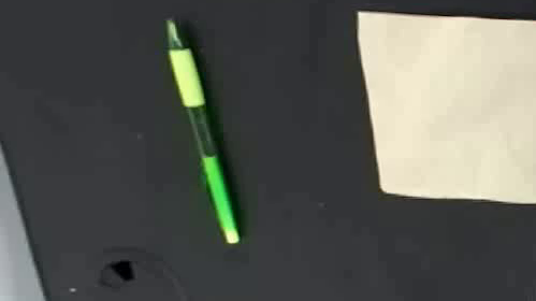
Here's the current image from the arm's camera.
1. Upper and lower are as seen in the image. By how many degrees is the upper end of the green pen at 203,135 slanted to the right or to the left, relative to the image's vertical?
left by 16°
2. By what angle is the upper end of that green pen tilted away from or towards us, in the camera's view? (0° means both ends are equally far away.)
towards by 16°
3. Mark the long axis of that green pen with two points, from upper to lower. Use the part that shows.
170,19 and 233,244
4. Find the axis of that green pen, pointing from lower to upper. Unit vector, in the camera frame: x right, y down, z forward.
(-0.18, -0.94, -0.29)
